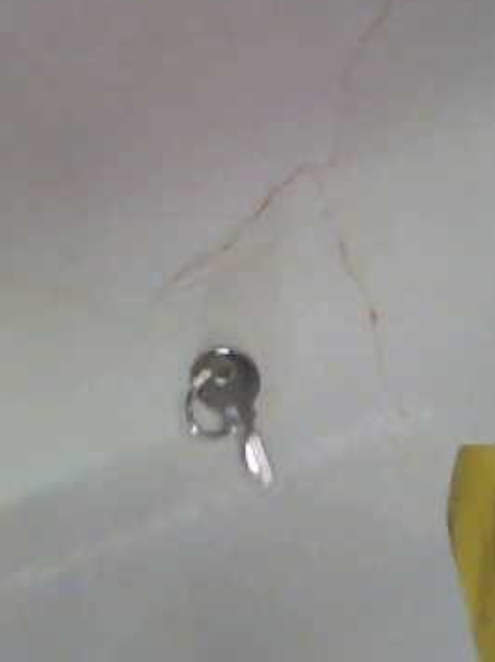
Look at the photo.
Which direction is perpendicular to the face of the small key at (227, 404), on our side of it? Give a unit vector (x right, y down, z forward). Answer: x=0.27, y=0.22, z=-0.94
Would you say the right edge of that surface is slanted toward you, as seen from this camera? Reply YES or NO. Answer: NO
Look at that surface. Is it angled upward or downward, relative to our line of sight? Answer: Down
